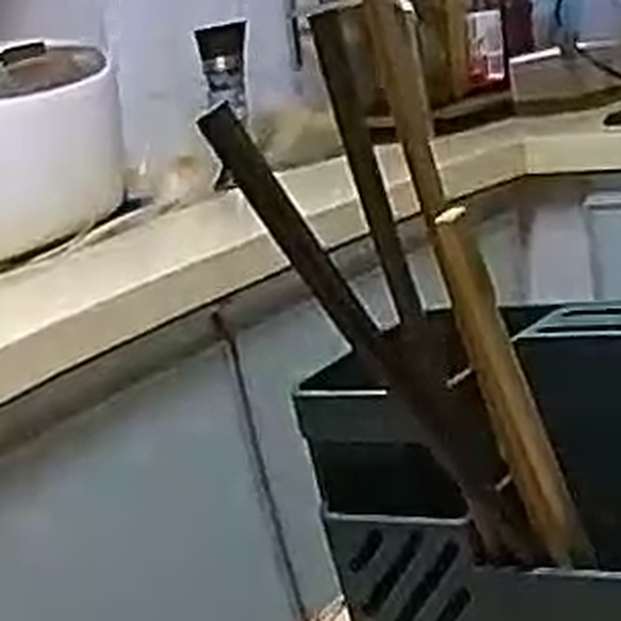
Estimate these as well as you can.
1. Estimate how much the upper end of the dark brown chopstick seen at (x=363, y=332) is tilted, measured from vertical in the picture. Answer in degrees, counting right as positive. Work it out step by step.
Ends: upper (x=207, y=110); lower (x=532, y=547)
Result: -37
